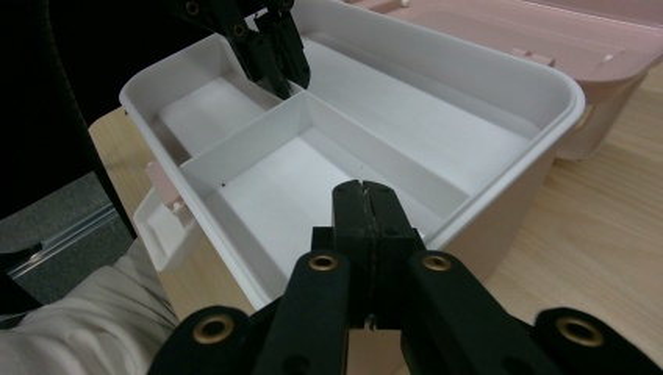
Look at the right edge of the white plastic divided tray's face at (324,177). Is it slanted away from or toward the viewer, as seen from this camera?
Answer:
toward
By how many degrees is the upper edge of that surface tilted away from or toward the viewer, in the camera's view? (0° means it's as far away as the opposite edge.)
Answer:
away by 42°
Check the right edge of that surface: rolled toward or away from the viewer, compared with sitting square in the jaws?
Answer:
toward
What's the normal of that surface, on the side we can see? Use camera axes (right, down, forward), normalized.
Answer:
x=-0.17, y=-0.64, z=-0.75
